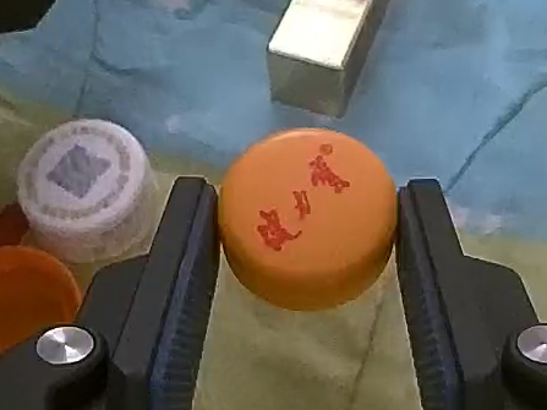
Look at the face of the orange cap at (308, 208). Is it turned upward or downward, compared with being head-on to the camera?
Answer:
up
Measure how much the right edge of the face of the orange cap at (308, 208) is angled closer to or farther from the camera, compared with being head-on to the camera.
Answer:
1 deg closer
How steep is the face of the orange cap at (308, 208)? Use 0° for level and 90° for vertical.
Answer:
3 deg
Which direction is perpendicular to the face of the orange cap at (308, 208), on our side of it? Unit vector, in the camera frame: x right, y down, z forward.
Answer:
(-0.05, -0.42, -0.90)
